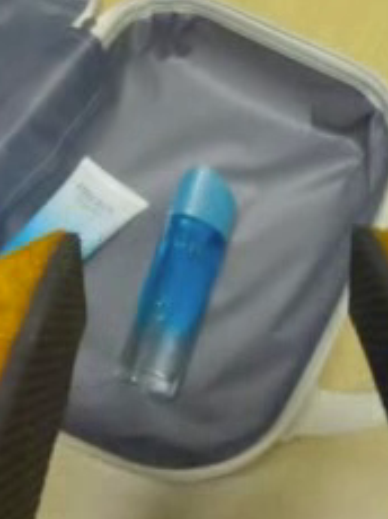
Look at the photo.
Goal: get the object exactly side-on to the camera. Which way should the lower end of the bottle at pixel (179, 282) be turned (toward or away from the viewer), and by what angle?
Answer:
Turn it away from the viewer by 5 degrees.
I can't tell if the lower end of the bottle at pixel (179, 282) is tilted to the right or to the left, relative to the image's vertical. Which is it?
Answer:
Left.
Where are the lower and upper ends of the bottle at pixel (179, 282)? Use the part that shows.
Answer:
(143, 393) and (215, 169)
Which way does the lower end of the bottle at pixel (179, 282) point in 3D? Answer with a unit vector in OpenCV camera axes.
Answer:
(-0.25, 0.96, -0.13)
